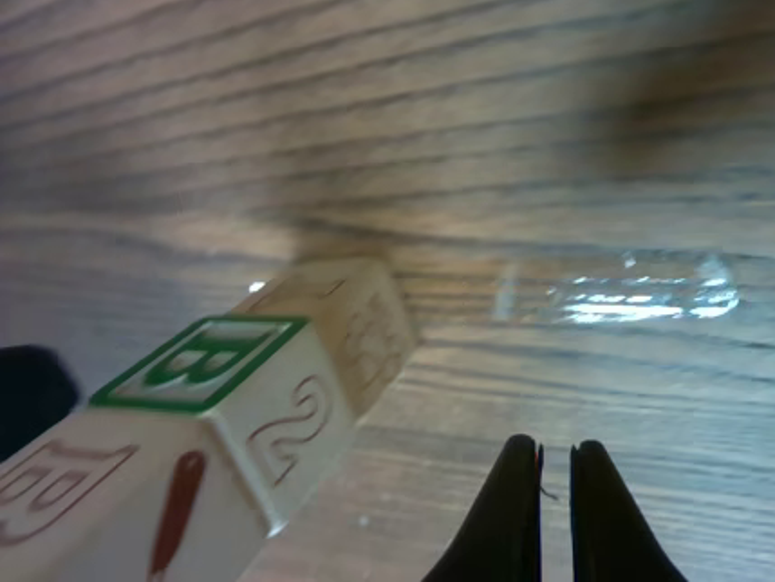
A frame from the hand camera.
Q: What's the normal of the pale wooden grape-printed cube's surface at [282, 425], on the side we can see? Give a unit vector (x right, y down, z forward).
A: x=0.82, y=-0.04, z=-0.58
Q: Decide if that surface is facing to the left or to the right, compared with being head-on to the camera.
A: to the right
